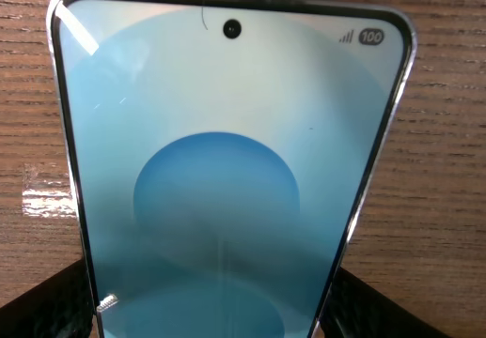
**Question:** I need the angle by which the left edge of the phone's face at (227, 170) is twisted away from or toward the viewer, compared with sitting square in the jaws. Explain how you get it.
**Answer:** Normal (right, down, forward): x=0.08, y=0.44, z=-0.89
Line between the fingertips: x=0.99, y=0.01, z=0.11
Result: 1° away

